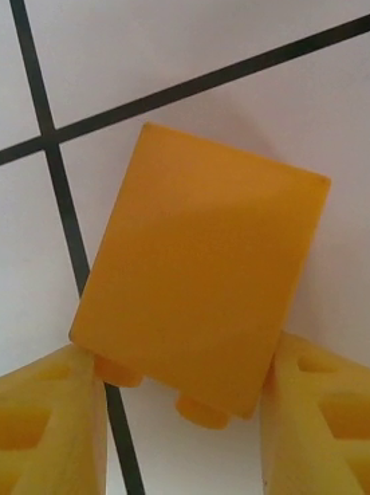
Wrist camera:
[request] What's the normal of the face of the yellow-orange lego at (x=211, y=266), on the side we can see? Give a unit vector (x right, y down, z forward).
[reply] [-0.08, -0.11, -0.99]
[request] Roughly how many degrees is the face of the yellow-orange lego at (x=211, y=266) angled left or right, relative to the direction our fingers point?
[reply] Left by 7°
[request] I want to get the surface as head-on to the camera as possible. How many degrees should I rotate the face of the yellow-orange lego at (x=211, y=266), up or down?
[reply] Turn it down by 5°
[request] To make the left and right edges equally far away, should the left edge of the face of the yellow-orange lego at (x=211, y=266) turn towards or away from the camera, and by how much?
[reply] Turn it towards the camera by 2°
